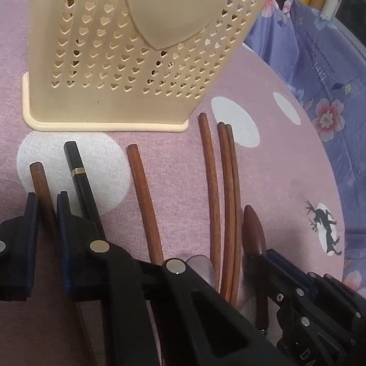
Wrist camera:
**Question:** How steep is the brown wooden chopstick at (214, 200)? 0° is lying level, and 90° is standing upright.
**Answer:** 0°

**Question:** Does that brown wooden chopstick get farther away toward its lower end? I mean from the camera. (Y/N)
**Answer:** N

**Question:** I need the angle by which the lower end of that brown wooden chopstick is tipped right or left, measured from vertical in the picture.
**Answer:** right by 4°

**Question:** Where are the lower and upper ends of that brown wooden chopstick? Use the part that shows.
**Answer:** (213, 289) and (200, 113)

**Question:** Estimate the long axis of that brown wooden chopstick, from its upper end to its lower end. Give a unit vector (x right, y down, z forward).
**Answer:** x=0.05, y=0.86, z=-0.51

